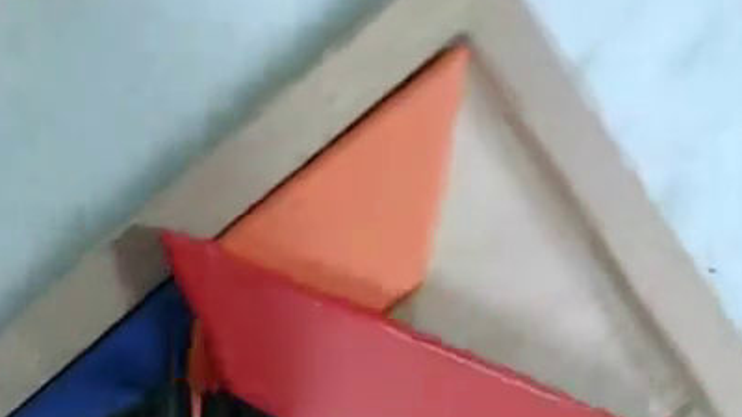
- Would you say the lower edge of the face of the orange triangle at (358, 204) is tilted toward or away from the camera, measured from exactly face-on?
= away from the camera
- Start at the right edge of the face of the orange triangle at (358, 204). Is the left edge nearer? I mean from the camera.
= yes
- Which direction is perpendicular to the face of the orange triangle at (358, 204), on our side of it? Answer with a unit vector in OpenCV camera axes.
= (0.24, 0.15, -0.96)
